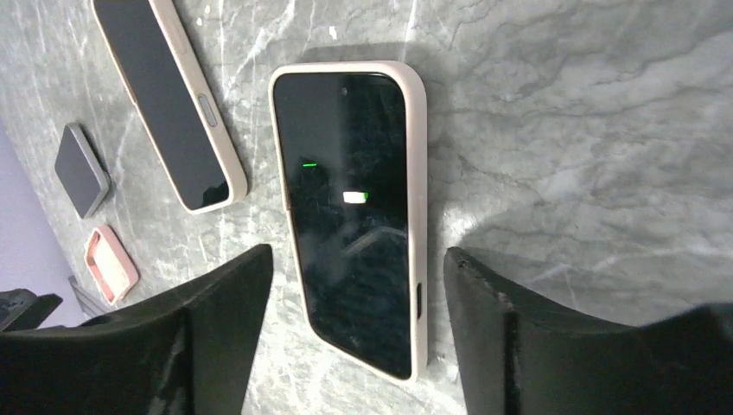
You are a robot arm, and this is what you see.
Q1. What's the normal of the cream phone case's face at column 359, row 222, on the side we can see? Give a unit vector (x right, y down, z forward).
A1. (-0.60, 0.36, -0.72)

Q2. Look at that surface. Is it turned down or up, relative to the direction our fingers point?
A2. up

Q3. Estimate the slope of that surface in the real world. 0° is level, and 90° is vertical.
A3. 0°

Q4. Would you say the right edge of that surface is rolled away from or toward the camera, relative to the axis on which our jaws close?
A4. toward the camera

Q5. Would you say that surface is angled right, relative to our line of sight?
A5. nope

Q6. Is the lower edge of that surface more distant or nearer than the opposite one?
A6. more distant

